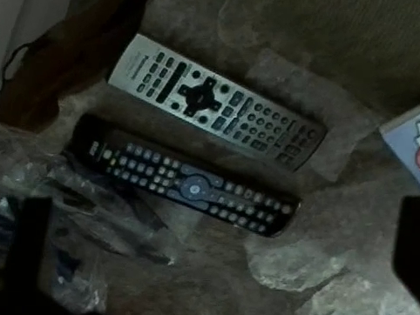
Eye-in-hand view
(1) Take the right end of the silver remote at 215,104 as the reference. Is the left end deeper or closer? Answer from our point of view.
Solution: Closer.
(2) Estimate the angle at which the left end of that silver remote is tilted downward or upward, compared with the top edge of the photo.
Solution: Upward by 28 degrees.
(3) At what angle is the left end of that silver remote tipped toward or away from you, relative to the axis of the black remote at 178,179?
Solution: Toward me by 6 degrees.
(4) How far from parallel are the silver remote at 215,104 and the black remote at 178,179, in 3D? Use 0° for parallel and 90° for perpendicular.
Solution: 6 degrees.
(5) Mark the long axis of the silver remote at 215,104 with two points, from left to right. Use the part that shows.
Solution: 120,55 and 313,155
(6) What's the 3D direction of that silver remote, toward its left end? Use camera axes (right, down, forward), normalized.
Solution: (-0.81, -0.40, -0.43)
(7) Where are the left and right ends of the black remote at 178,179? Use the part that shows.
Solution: 72,134 and 289,225
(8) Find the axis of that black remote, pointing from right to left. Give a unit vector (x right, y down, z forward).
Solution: (-0.86, -0.37, -0.34)
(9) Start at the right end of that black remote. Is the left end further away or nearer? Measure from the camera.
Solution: Nearer.
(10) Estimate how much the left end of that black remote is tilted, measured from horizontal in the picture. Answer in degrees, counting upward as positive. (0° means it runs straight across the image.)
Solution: 23
